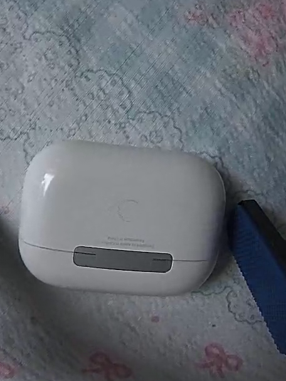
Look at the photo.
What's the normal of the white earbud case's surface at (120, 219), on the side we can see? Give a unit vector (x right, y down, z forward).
x=0.02, y=0.07, z=-1.00

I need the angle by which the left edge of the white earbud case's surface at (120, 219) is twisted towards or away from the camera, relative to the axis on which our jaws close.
5 degrees away from the camera

